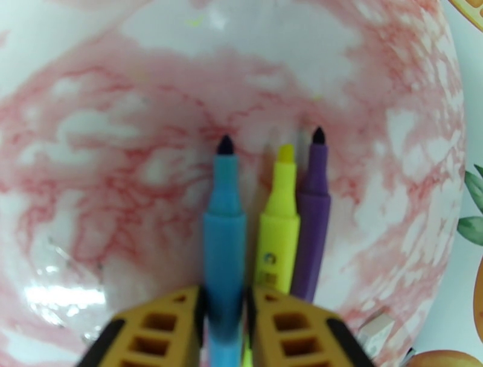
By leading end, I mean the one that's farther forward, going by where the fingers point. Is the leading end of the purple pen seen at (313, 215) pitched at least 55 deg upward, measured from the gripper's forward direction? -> Yes.
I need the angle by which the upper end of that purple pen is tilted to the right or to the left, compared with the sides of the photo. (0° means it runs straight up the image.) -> Right by 5 deg.
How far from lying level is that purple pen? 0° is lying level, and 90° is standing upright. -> 6 deg.
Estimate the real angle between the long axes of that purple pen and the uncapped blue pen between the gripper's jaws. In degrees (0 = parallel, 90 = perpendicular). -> 4 deg.
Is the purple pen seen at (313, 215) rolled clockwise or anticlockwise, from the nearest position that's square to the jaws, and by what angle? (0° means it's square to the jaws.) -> Clockwise by 4 deg.
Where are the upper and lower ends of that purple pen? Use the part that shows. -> (318, 127) and (301, 301)
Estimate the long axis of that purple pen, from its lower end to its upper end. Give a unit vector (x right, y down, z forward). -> [0.05, -1.00, -0.05]
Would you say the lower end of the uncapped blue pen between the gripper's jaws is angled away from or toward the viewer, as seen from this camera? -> Away.
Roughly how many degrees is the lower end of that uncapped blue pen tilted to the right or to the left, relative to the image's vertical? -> 0 deg.
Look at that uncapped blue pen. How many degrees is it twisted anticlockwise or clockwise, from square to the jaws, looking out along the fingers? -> Clockwise by 1 deg.
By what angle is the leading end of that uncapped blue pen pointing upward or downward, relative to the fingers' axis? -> Up by 67 deg.
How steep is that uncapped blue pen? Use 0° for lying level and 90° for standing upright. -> 4 deg.
